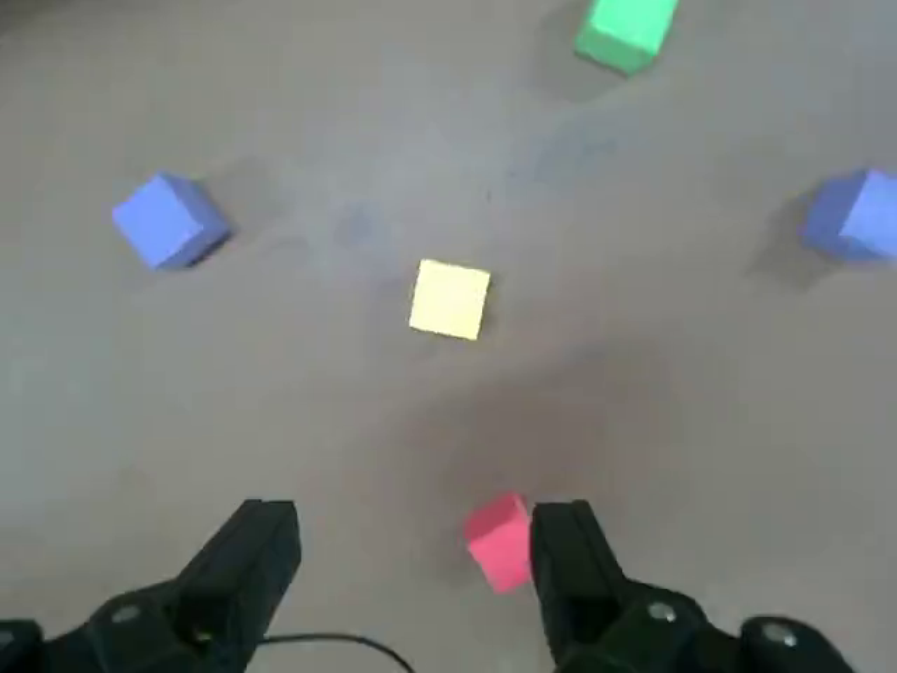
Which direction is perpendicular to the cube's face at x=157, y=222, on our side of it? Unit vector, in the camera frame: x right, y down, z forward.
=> (-0.02, 0.16, -0.99)
